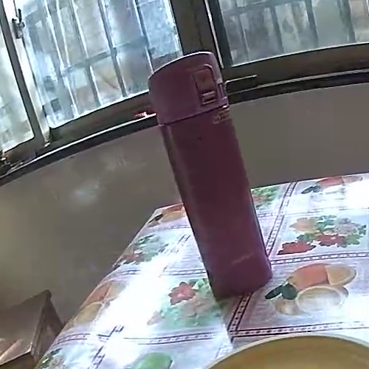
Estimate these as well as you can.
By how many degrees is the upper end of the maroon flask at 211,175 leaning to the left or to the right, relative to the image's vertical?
To the left by 16 deg

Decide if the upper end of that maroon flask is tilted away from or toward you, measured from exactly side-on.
Toward me

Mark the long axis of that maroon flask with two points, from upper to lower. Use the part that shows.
179,55 and 246,296

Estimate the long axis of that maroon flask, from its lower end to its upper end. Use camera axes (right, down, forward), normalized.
(-0.30, -0.92, -0.26)

